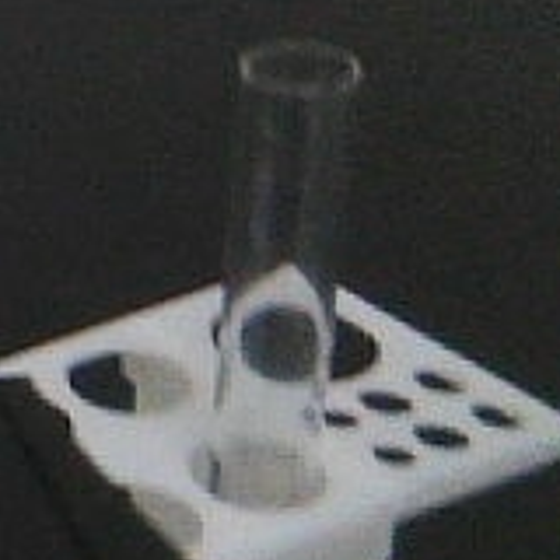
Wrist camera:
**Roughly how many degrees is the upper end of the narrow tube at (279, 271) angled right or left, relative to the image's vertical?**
Right by 5 deg

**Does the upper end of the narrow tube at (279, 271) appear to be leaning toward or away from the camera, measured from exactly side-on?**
Toward the camera

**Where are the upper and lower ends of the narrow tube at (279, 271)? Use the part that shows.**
(300, 39) and (257, 507)

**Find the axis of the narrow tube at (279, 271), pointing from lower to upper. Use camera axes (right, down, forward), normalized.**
(0.08, -0.78, -0.62)

